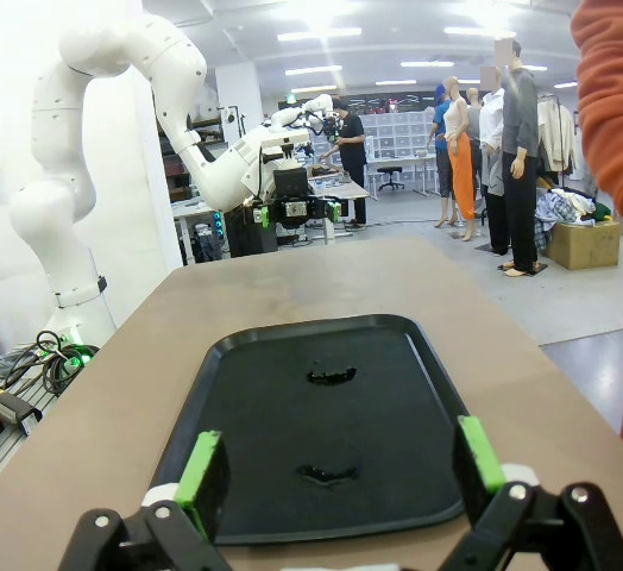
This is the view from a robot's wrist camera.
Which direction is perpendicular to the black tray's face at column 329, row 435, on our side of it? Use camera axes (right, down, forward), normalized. (-0.16, -0.93, -0.32)
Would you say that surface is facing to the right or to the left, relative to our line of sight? Left
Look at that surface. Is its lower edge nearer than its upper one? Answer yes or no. Yes
